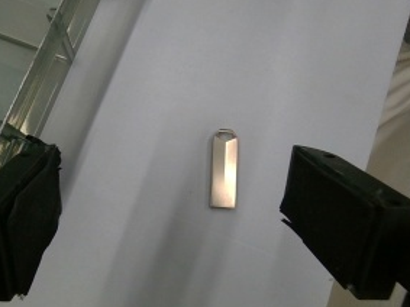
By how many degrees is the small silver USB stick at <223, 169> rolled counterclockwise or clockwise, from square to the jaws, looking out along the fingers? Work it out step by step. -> Ends: upper <224, 129>; lower <223, 208>
Axis, lower to upper (right, down, forward): (0.02, -0.98, 0.18)
Fingers: (-0.15, -0.27, 0.95)
Result: 3 degrees clockwise
